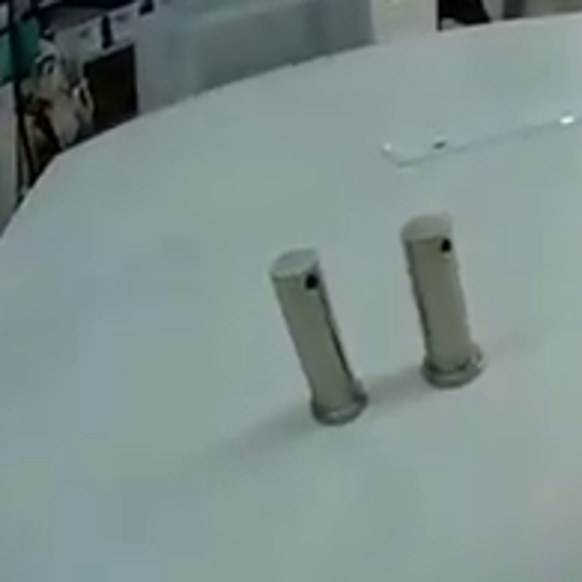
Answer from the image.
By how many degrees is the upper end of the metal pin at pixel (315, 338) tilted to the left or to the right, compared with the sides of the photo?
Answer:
18 degrees left.
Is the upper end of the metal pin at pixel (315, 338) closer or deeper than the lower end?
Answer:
Closer.
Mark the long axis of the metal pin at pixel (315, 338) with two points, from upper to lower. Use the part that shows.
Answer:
(289, 251) and (346, 422)
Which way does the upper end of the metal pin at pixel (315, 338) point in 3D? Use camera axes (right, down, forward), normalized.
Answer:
x=-0.30, y=-0.85, z=-0.44
